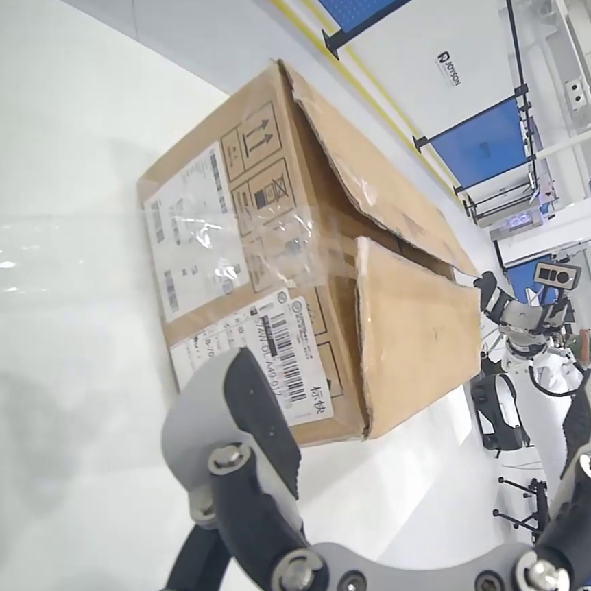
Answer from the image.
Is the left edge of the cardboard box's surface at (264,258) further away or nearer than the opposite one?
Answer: Further away.
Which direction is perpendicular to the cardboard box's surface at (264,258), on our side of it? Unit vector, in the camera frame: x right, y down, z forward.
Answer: (-0.68, -0.06, -0.73)
